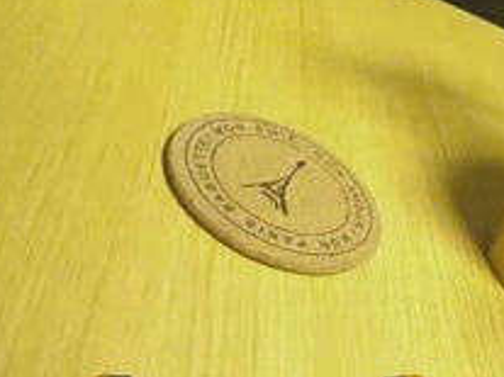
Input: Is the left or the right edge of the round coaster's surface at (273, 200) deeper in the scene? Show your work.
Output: Normal (right, down, forward): x=0.43, y=-0.68, z=-0.60
Result: the right edge
